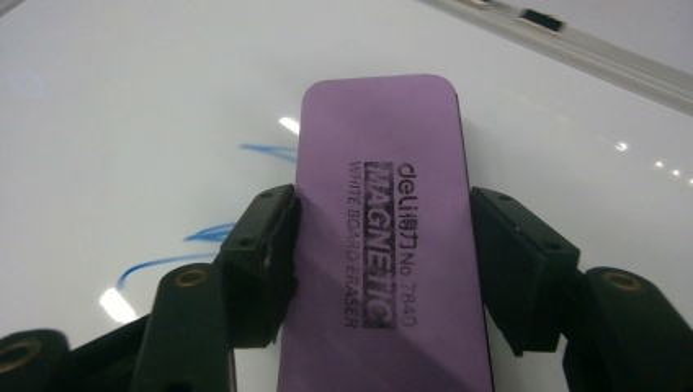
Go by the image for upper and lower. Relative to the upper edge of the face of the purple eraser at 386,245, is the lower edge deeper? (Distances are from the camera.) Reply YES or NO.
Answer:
NO
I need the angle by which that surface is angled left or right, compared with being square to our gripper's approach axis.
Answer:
left by 8 degrees
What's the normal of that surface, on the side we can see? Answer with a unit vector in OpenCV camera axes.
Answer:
(-0.11, -0.32, -0.94)
